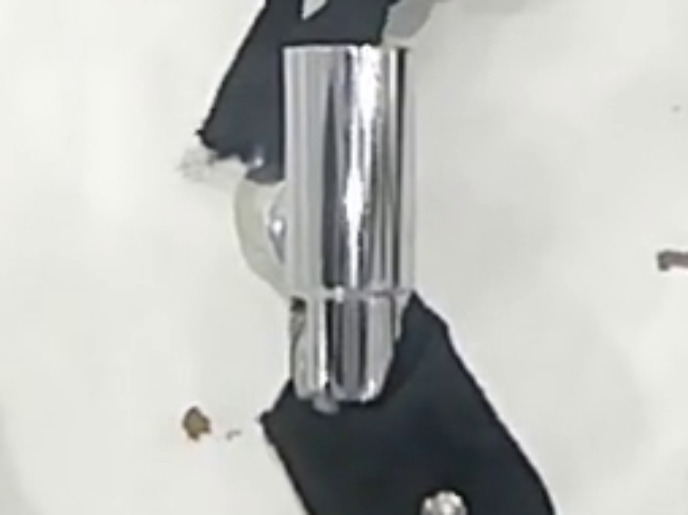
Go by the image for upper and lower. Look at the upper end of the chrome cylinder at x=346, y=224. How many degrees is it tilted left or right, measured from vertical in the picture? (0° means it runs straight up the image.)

right by 2°

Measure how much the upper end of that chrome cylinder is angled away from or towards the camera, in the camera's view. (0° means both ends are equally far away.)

towards by 3°

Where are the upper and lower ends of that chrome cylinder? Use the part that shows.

x=351, y=43 and x=340, y=408

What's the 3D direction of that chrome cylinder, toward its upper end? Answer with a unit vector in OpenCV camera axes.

[0.03, -1.00, -0.07]

